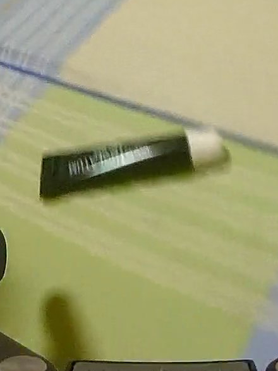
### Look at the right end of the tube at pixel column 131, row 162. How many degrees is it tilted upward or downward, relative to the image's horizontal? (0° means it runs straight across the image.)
11° up

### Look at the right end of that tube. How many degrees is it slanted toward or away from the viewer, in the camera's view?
7° toward

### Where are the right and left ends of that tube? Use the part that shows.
column 227, row 144 and column 36, row 180

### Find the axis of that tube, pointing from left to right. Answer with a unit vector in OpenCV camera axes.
(0.98, -0.18, -0.11)

